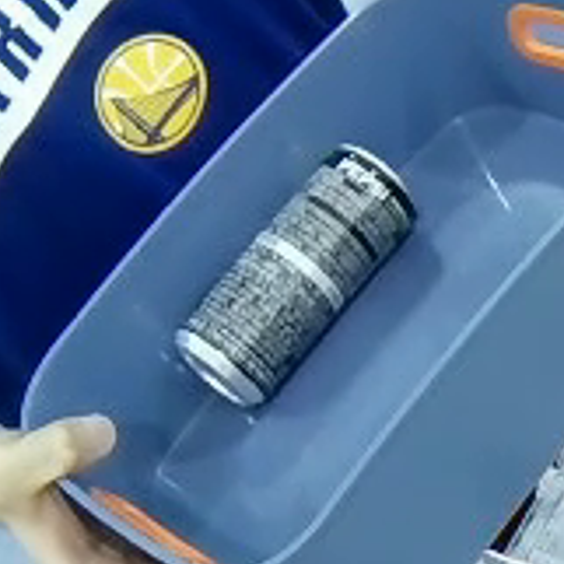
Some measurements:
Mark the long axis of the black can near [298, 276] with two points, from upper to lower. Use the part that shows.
[390, 170] and [210, 386]

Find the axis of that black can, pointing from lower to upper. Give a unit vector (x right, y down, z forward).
[0.63, -0.76, 0.16]

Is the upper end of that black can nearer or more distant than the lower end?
more distant

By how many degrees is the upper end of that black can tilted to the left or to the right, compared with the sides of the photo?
40 deg to the right

